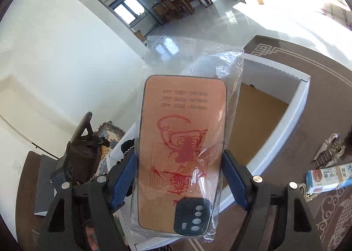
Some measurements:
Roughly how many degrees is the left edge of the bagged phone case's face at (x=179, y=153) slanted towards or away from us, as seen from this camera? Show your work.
Normal (right, down, forward): (-0.09, -0.08, -0.99)
Result: away from us by 4°
